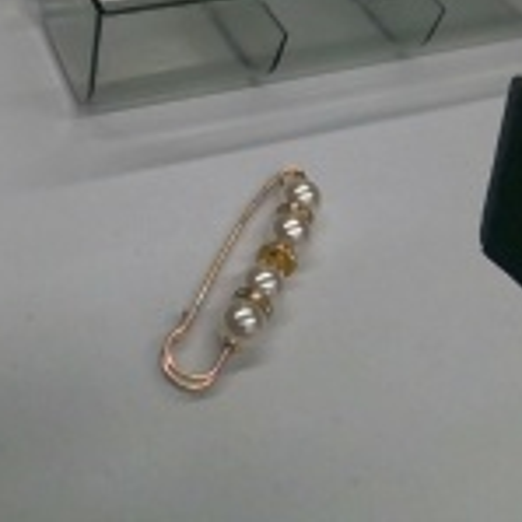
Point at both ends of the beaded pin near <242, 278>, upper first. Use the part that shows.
<305, 173> and <178, 387>
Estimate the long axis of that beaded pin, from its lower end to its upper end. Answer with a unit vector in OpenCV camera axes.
[0.42, -0.71, 0.56]
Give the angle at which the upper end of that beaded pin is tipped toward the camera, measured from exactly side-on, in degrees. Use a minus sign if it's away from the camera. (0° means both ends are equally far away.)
-33
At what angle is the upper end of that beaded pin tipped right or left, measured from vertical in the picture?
31 degrees right.
